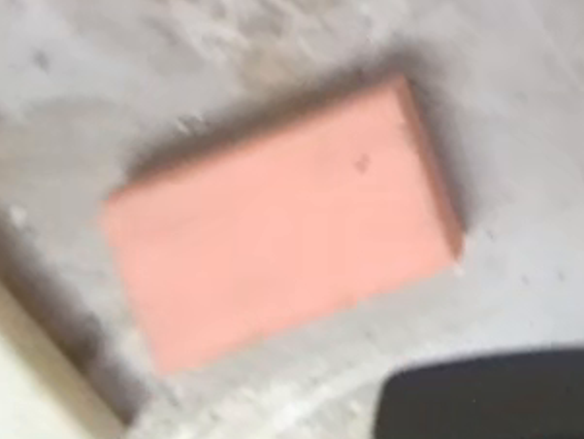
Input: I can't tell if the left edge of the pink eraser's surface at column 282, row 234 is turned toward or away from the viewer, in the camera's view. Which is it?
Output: Away.
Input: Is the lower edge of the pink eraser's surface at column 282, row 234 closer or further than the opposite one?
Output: Further.
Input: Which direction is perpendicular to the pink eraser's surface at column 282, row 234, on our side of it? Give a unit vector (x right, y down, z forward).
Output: (-0.21, 0.32, -0.92)
